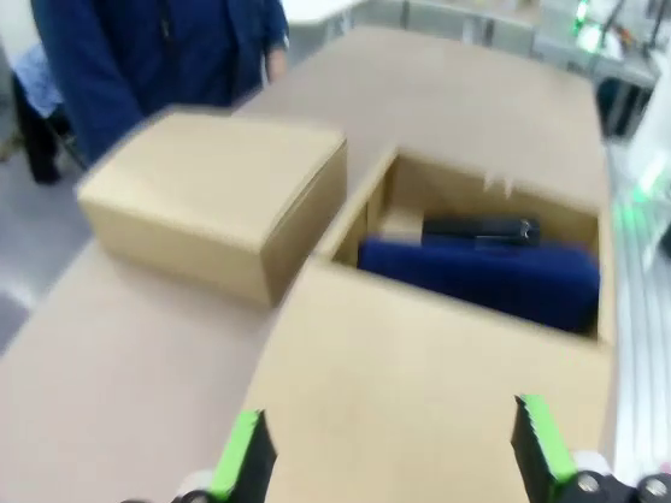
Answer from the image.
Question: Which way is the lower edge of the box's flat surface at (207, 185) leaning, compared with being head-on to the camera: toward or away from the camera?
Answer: Toward the camera

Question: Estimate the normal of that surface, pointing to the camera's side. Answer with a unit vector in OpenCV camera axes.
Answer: [-0.01, -0.68, -0.73]

